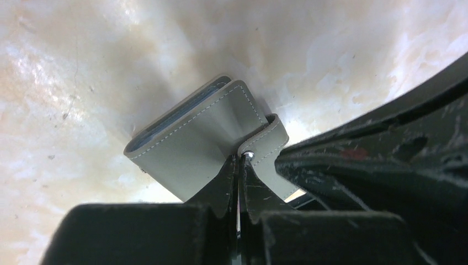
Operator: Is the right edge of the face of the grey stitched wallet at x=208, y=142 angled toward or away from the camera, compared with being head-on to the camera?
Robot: away
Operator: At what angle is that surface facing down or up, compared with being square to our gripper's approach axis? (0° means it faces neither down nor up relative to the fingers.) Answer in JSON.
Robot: {"direction": "up", "degrees": 19}
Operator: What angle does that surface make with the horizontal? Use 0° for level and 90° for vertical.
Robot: 3°
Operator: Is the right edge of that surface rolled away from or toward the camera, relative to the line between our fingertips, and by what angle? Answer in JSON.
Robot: {"direction": "away", "degrees": 18}
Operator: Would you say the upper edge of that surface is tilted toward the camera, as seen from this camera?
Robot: yes
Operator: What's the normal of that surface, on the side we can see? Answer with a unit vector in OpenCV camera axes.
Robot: (0.29, 0.49, -0.82)
